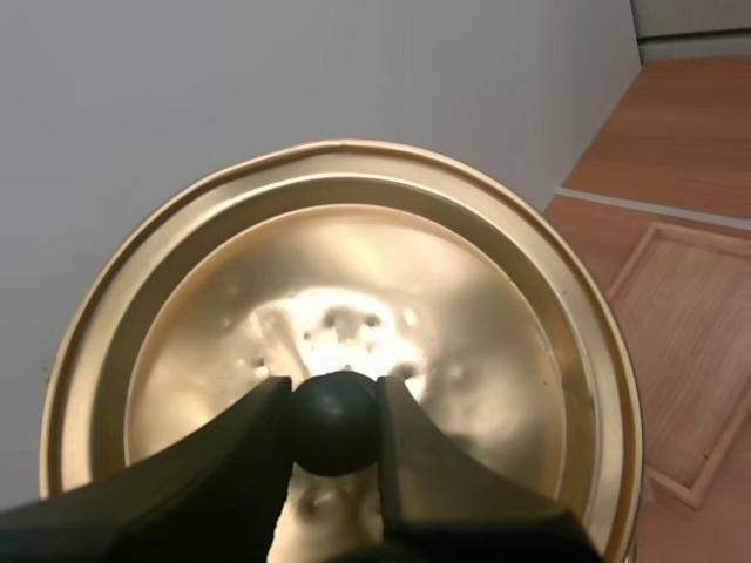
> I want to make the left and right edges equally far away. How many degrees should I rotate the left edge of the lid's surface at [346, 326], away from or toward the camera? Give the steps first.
Normal (right, down, forward): x=-0.04, y=-0.21, z=-0.98
Result: Turn it 6 deg toward the camera.
